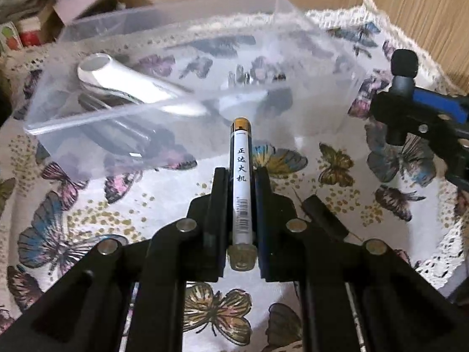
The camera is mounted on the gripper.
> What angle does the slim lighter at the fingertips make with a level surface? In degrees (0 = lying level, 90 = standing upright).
17 degrees
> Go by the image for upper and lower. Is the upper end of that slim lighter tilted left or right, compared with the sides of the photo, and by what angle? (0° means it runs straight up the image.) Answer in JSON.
{"direction": "left", "degrees": 1}
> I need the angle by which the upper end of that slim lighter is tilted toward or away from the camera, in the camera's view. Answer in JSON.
{"direction": "away", "degrees": 48}
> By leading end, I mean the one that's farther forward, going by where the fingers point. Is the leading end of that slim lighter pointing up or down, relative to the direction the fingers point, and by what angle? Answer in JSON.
{"direction": "up", "degrees": 13}
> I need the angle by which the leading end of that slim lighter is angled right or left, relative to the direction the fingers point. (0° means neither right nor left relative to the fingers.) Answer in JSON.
{"direction": "none", "degrees": 0}
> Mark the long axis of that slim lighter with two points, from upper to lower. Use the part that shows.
(241, 117) and (242, 271)
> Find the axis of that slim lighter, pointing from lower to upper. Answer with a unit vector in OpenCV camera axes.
(0.02, -0.68, 0.73)
